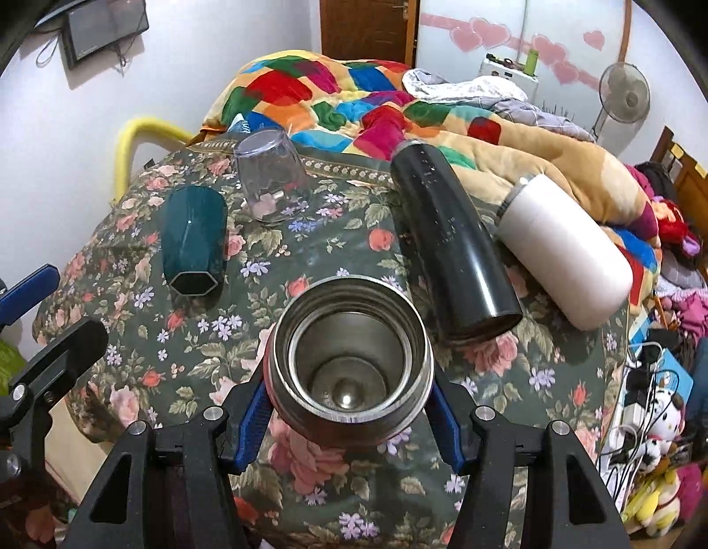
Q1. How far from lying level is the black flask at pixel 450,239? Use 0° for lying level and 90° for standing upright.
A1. 1 deg

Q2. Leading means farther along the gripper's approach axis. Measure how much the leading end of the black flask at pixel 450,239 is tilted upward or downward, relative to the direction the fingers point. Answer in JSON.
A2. {"direction": "up", "degrees": 46}

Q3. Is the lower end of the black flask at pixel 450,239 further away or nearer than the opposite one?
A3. nearer

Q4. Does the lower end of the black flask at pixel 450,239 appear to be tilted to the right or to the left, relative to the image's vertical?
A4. right

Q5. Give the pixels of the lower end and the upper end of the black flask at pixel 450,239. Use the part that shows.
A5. 484,341 and 404,141

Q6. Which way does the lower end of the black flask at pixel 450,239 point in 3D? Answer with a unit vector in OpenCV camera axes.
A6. [0.11, 0.83, -0.54]

